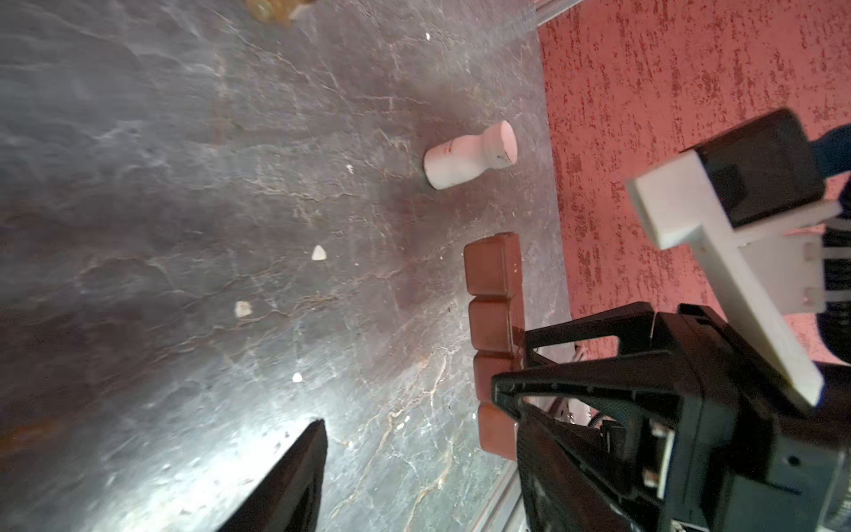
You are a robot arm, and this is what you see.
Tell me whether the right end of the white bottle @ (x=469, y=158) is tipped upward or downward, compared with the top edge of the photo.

Up

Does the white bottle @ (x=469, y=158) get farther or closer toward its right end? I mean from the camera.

Closer

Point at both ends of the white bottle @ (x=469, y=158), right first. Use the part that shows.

(x=516, y=139) and (x=426, y=174)

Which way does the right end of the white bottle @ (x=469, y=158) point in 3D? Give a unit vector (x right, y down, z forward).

x=0.81, y=-0.13, z=-0.58

